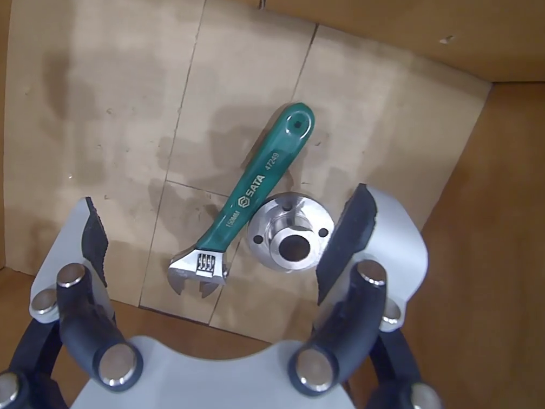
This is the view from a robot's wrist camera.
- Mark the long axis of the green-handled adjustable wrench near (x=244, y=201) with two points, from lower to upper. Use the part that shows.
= (x=181, y=296) and (x=307, y=106)
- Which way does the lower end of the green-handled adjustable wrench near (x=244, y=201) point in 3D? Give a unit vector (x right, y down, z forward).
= (-0.55, 0.78, 0.30)
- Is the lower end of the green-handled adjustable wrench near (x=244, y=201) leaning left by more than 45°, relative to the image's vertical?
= no
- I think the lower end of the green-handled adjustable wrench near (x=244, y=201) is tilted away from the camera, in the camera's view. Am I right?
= yes
